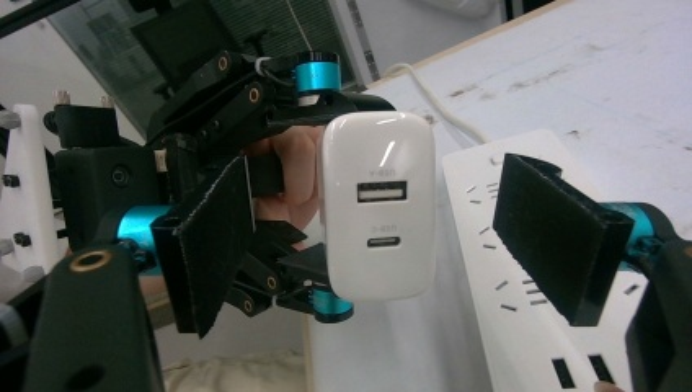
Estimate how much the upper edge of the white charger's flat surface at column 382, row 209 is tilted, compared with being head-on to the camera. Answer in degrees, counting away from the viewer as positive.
-10
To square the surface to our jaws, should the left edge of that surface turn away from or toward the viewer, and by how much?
Turn it 2° away from the viewer.
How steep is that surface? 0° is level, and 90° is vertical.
64°.
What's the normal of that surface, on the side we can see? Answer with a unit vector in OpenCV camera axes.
[0.03, 0.13, -0.99]
